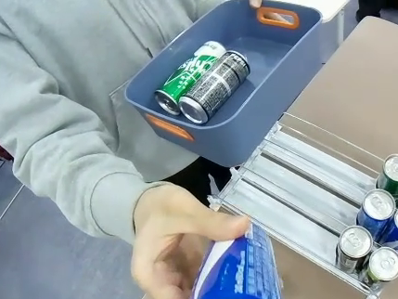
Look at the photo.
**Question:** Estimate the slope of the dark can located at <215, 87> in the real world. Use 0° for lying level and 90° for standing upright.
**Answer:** 0°.

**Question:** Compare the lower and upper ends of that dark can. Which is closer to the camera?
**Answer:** The lower end.

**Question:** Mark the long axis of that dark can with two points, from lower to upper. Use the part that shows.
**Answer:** <187, 118> and <243, 56>

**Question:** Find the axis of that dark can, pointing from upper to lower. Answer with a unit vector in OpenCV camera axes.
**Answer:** (-0.59, 0.75, -0.30)

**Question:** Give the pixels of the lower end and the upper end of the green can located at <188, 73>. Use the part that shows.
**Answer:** <159, 105> and <219, 43>

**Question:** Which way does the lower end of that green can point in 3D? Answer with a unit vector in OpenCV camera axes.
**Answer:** (-0.62, 0.75, -0.24)

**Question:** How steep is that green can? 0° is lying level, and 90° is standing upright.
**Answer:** 1°.

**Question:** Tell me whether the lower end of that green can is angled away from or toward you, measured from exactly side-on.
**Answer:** Toward me.

